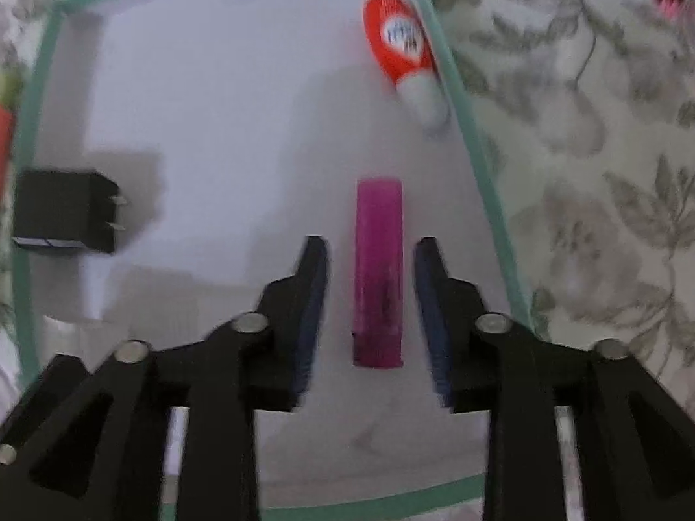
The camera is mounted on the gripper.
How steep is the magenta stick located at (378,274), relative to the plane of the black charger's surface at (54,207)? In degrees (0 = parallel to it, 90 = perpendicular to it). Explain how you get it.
Ends: lower (375,369); upper (380,178)
Axis, upper to lower (right, down, forward): x=-0.04, y=1.00, z=-0.08
Other normal: x=0.04, y=-0.10, z=-0.99
Result: 1 deg.
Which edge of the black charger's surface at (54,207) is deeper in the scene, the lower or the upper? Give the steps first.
Normal (right, down, forward): x=0.04, y=-0.10, z=-0.99
Result: Upper.
